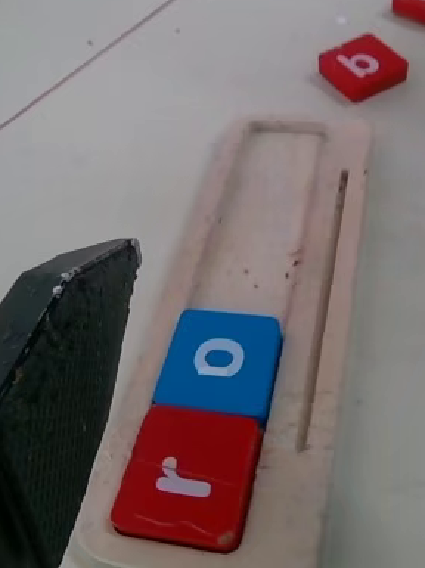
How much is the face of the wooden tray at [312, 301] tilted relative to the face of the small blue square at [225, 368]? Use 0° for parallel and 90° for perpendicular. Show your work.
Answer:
Normal (right, down, forward): [-0.16, -0.59, -0.79]
Other normal: [-0.14, -0.62, -0.77]
Result: 2 degrees
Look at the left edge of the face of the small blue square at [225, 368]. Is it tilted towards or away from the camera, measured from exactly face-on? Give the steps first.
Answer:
Normal (right, down, forward): [-0.14, -0.62, -0.77]
Result: Away from the camera
